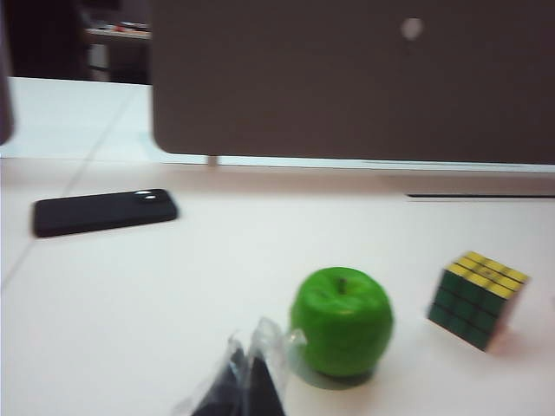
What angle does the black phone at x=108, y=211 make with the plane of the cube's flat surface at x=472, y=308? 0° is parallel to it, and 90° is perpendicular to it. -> 78°
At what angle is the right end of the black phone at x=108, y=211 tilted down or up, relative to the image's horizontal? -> up by 8°
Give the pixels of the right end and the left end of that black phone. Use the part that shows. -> x=176, y=202 and x=31, y=221
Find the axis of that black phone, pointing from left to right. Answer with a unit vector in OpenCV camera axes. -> (0.86, -0.14, 0.49)
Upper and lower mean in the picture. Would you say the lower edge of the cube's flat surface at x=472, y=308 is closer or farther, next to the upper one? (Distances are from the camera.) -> farther
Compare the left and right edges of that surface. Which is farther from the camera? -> left
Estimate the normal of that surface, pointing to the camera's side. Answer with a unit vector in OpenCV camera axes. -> (-0.74, 0.21, -0.64)
